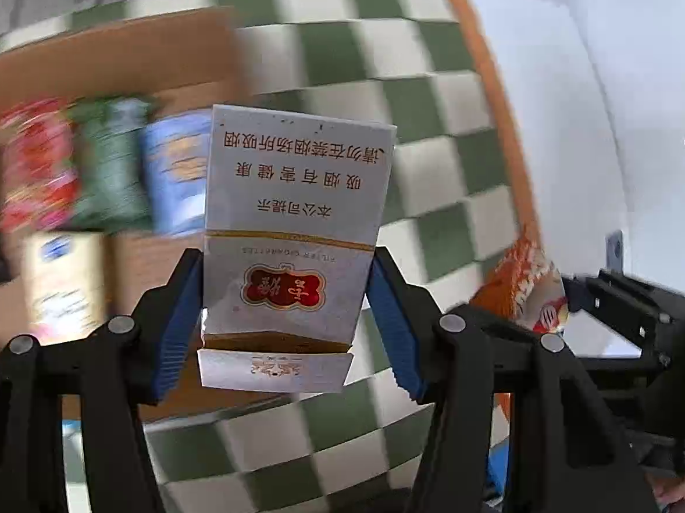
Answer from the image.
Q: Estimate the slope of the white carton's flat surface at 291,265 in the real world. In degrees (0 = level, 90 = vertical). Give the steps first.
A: Normal (right, down, forward): [0.18, 0.32, -0.93]
Up: [0.37, 0.08, -0.93]
Result: 17°
